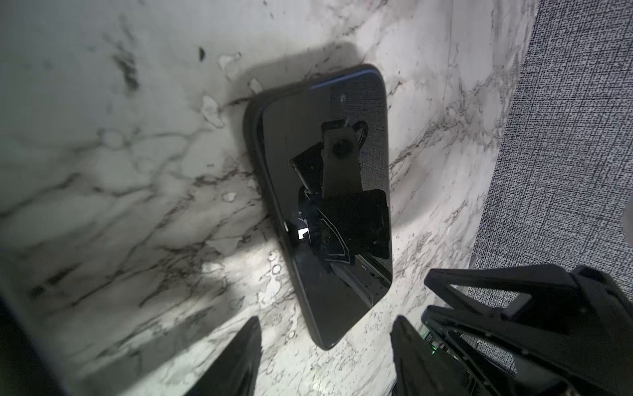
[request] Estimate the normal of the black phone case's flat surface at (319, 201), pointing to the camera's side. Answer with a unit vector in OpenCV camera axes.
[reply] (0.55, 0.29, -0.79)
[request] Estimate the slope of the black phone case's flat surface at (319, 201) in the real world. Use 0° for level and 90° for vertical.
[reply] 8°.
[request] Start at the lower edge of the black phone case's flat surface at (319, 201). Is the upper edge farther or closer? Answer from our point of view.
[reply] Closer.
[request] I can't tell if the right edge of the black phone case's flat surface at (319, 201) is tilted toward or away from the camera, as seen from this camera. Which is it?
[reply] Away.
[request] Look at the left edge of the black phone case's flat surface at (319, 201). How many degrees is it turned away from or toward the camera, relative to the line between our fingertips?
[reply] 35° toward.
